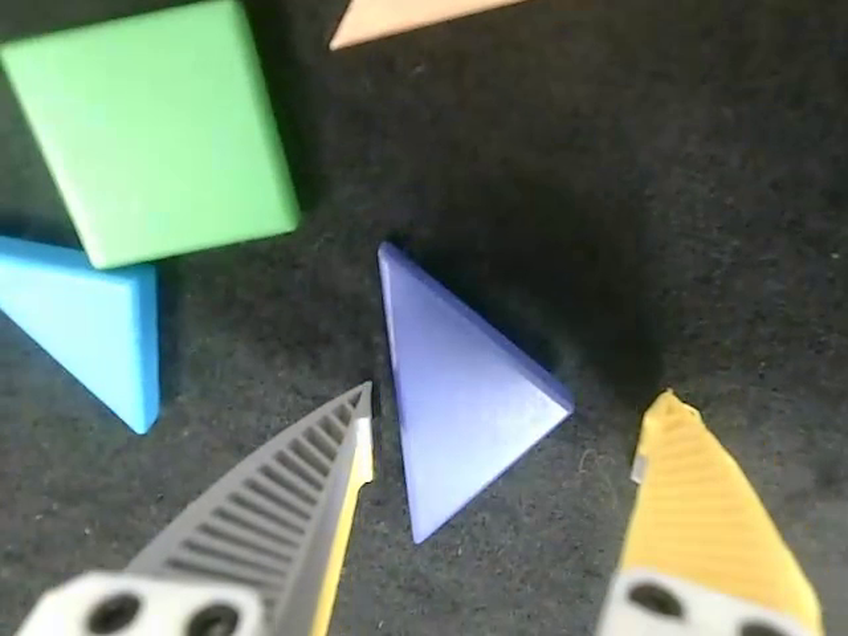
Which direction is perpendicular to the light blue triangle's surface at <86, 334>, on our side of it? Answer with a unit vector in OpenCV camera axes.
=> (0.01, 0.39, -0.92)
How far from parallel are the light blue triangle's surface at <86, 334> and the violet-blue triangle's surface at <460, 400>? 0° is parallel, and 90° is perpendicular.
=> 0°
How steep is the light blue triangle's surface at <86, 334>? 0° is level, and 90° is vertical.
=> 3°
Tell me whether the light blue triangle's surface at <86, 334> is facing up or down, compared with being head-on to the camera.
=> down
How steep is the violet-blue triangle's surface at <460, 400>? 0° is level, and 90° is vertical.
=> 3°
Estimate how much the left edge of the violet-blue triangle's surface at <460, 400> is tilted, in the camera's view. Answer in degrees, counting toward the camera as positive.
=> 4
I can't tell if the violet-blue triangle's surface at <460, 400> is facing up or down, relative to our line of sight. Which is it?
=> down
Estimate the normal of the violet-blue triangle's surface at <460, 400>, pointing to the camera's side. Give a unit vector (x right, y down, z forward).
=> (0.01, 0.39, -0.92)
